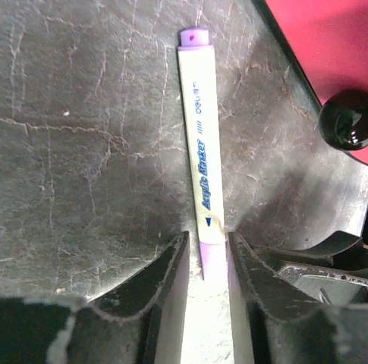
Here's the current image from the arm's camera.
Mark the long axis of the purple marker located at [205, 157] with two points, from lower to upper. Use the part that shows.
[214, 280] and [195, 28]

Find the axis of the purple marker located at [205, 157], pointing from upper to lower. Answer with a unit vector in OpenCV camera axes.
x=0.10, y=0.87, z=0.48

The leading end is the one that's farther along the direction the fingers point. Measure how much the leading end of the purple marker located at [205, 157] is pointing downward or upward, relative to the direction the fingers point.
Upward by 69 degrees

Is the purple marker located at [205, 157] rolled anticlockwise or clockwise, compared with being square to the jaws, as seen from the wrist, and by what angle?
Anticlockwise by 4 degrees

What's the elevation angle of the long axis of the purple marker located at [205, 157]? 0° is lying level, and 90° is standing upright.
0 degrees

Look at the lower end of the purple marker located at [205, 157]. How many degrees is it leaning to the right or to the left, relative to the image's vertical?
To the right by 4 degrees

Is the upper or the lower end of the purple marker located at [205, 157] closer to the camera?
The upper end

